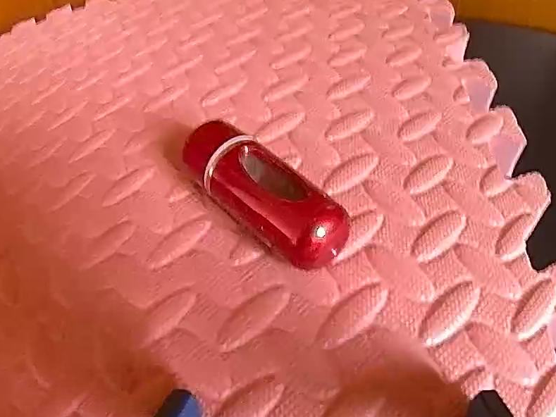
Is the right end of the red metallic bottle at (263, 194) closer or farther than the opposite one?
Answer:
Closer.
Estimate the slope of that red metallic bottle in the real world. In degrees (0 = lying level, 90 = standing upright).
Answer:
6°.
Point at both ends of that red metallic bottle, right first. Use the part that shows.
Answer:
(335, 256) and (191, 132)
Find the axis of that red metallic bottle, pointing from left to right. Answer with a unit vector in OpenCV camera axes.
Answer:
[0.67, 0.59, -0.45]
